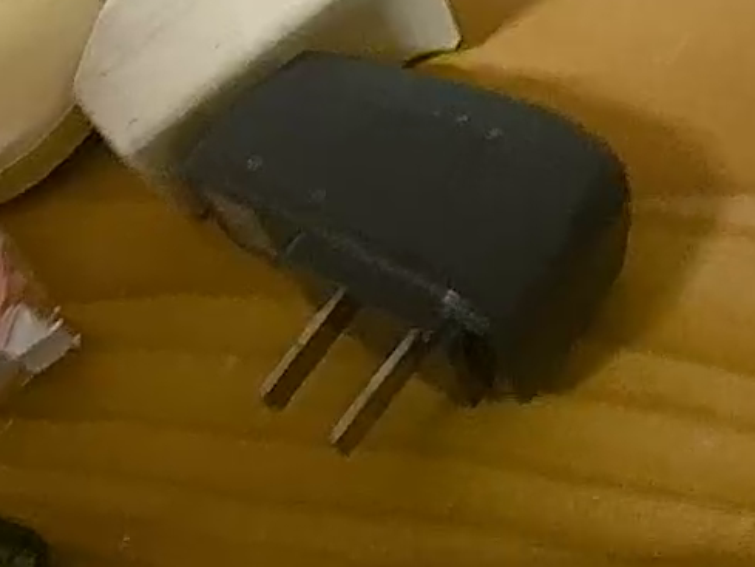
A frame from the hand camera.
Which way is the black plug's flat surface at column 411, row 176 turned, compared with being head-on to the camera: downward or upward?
upward

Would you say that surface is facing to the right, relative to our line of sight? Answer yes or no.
no

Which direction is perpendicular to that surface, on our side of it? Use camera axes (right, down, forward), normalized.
[-0.25, -0.48, -0.84]

